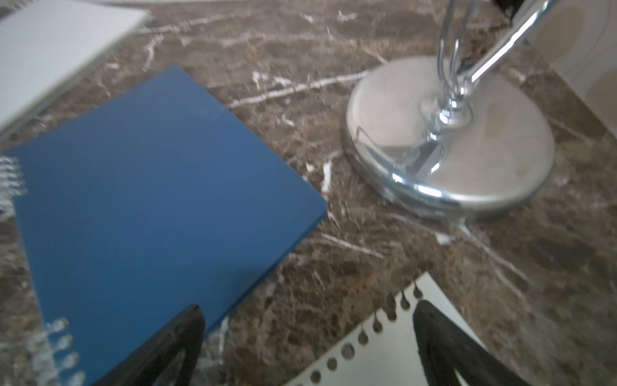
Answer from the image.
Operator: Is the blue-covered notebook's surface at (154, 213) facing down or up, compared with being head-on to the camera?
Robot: Up
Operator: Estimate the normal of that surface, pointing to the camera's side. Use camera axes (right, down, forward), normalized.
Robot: [-0.01, -0.50, -0.87]
